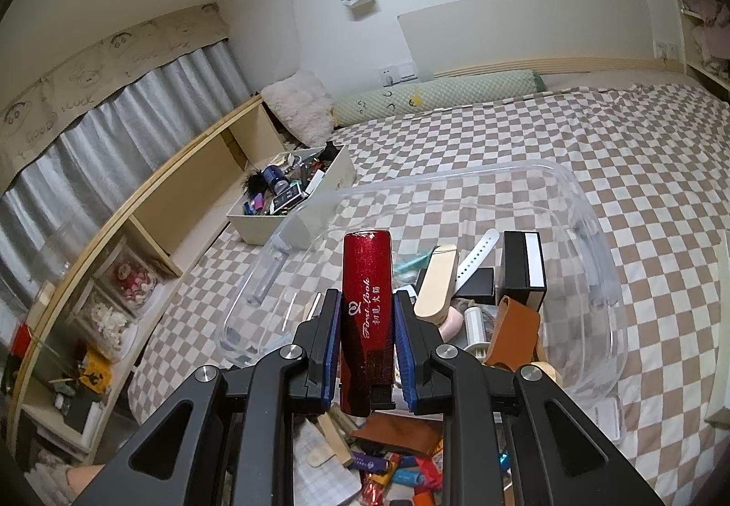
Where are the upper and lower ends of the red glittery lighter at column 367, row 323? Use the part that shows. column 367, row 229 and column 366, row 416
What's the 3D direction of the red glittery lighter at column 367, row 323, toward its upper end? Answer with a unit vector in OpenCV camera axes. x=0.01, y=-0.94, z=0.35
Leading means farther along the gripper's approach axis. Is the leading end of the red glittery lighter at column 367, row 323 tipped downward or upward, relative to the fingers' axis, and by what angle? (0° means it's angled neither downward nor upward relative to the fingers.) 49 degrees upward
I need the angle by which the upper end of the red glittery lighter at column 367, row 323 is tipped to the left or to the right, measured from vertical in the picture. 0 degrees
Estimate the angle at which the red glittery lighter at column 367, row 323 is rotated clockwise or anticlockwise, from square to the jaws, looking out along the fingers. 0 degrees
